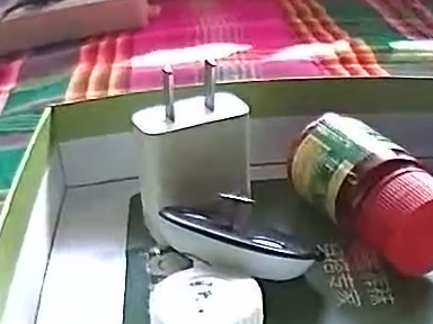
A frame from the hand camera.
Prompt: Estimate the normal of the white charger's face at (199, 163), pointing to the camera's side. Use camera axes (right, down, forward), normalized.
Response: (0.39, 0.34, -0.86)

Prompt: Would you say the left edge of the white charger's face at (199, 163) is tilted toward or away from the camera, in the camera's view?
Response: Toward

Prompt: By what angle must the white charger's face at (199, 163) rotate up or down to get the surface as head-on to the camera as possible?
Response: Turn it 21 degrees up

